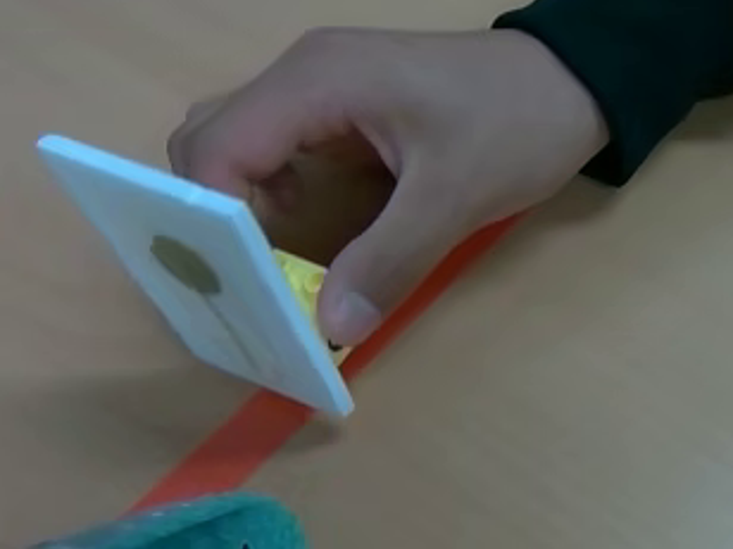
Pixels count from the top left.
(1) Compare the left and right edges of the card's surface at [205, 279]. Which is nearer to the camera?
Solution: right
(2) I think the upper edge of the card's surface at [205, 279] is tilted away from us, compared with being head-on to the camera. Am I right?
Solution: no
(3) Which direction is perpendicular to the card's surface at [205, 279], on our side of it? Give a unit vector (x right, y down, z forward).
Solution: x=-0.59, y=0.68, z=-0.44
